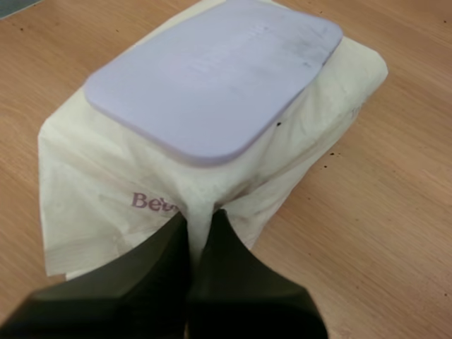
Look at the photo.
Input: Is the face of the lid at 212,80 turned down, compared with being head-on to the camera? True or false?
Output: false
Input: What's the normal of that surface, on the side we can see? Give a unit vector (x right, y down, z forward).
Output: x=0.08, y=-0.53, z=-0.84
